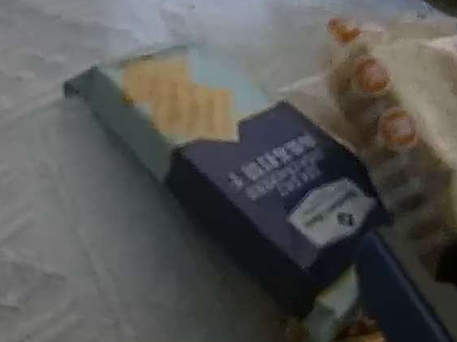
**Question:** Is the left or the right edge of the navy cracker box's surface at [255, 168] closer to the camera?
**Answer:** Left.

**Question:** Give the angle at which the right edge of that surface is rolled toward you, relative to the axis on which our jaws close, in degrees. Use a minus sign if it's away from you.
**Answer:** -4

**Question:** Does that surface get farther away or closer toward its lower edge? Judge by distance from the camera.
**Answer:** Closer.

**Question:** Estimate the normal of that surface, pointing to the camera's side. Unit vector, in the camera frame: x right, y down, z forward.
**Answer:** x=0.17, y=-0.64, z=-0.75

